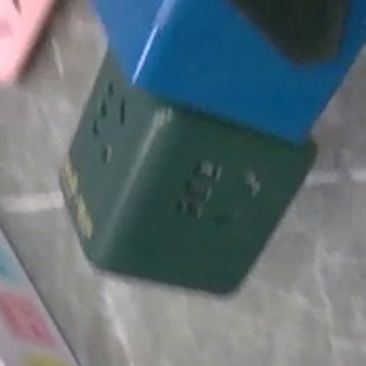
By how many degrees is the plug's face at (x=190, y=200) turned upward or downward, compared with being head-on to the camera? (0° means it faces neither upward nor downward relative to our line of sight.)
Downward by 34 degrees
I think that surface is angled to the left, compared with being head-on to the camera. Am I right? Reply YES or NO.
NO
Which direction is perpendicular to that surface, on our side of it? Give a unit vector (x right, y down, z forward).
x=0.28, y=0.53, z=-0.80
